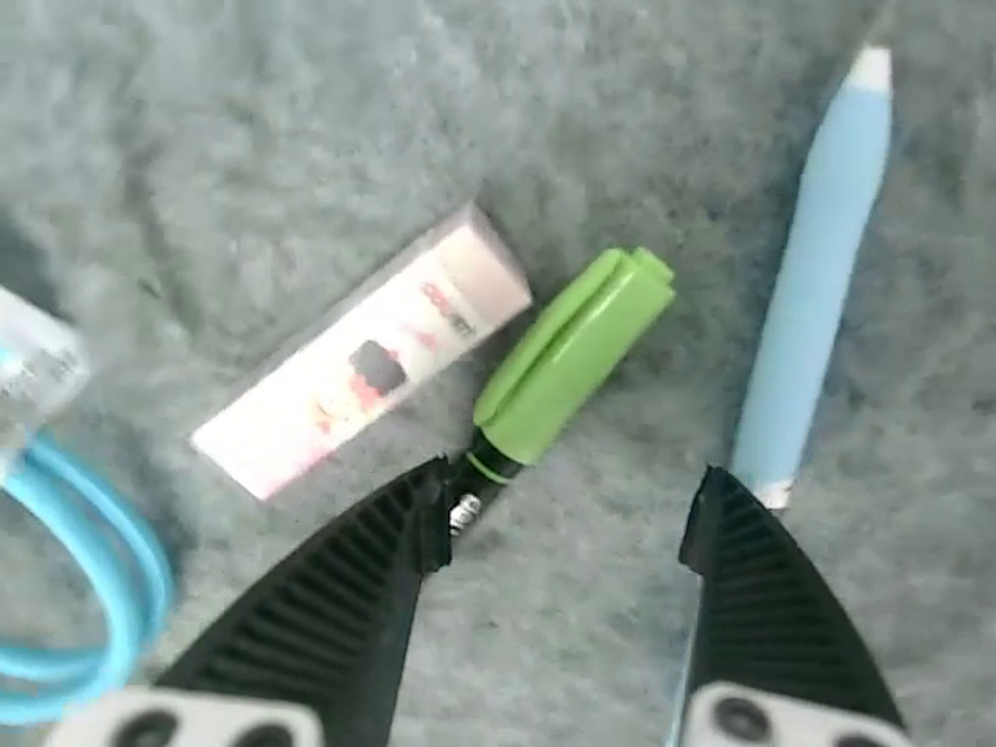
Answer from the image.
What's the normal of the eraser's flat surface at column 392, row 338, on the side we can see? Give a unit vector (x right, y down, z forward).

x=-0.06, y=0.34, z=-0.94

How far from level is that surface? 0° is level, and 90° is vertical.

2 degrees

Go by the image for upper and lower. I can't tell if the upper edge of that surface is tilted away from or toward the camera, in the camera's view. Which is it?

toward

